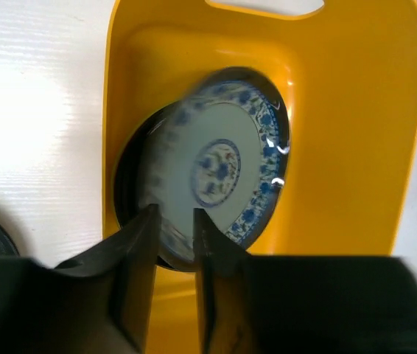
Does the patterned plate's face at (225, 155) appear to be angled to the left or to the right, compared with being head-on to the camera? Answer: To the right.
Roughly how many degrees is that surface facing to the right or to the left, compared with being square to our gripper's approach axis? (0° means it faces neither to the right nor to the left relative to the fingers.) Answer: To the right by 24°.
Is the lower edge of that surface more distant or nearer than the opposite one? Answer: More distant.
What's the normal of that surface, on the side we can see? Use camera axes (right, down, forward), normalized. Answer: (0.41, 0.32, -0.85)
